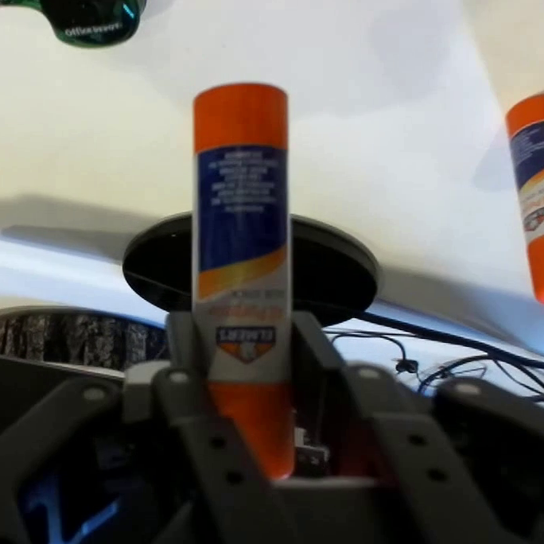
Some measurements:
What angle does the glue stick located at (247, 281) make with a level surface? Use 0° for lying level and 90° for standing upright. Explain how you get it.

Ends: lower (256, 478); upper (237, 83)
Axis, upper to lower (right, down, forward): [0.05, 1.00, -0.06]
Up: [-0.04, 0.88, -0.48]
Result: 64°.

